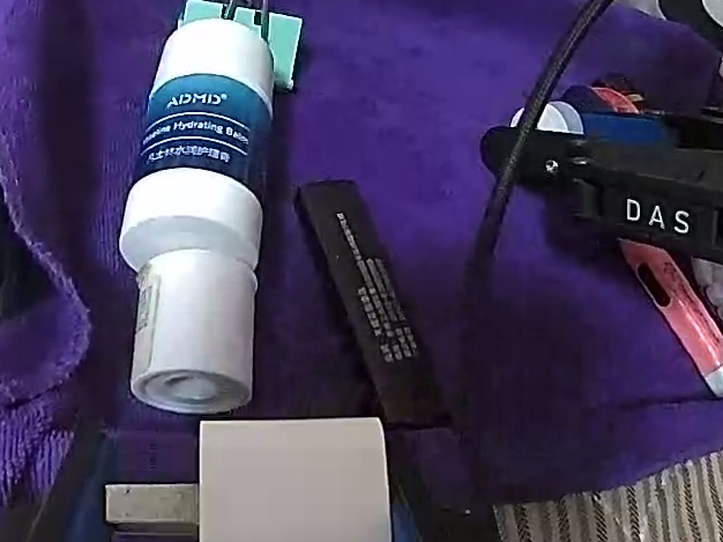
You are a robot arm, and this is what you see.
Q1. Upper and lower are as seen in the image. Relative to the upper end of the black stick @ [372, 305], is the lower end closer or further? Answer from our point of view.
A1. Closer

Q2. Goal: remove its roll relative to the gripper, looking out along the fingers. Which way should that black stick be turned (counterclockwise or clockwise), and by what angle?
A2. Turn it clockwise by 20°

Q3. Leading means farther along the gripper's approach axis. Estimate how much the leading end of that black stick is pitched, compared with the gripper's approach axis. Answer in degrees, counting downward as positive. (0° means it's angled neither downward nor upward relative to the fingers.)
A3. -47

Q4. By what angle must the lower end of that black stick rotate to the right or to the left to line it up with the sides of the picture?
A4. Turn it to the left by 21°

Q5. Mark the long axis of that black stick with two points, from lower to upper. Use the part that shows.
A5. [420, 433] and [322, 178]

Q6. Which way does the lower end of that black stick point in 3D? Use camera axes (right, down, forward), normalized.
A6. x=0.34, y=0.85, z=-0.40

